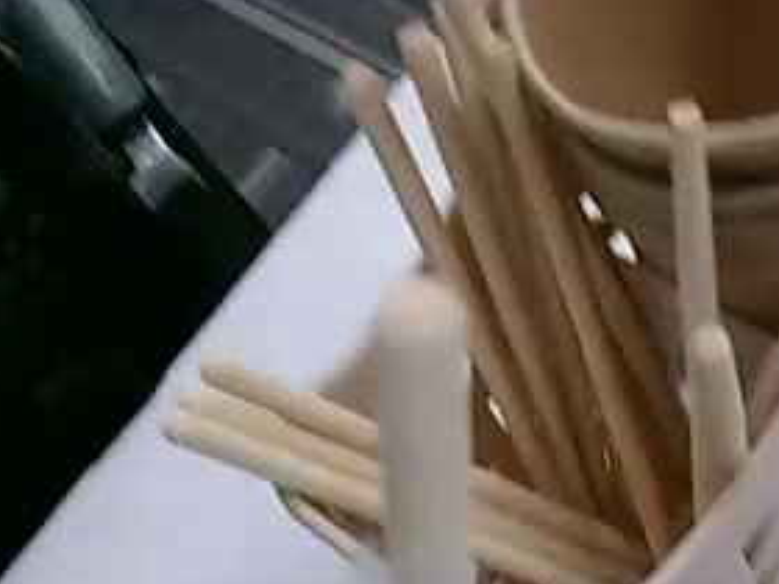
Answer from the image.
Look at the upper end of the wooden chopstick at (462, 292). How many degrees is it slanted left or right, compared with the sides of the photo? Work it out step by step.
Ends: upper (354, 65); lower (558, 497)
Result: 25 degrees left.
